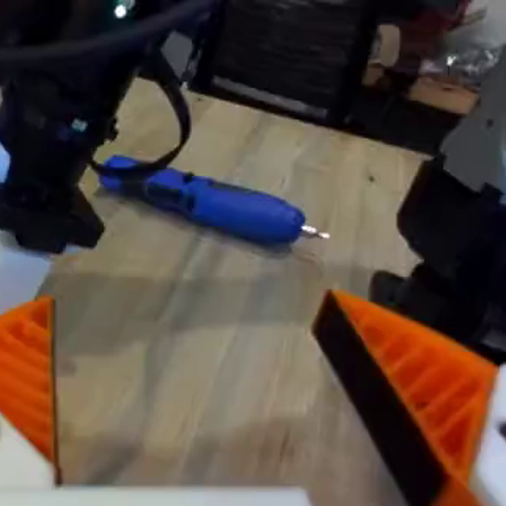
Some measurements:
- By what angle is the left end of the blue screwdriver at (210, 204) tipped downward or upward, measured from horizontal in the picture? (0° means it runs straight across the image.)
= Up by 15°.
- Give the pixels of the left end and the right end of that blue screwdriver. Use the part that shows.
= (101, 175) and (329, 235)
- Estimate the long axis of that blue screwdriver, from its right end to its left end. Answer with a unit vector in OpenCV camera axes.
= (-0.95, -0.30, 0.05)
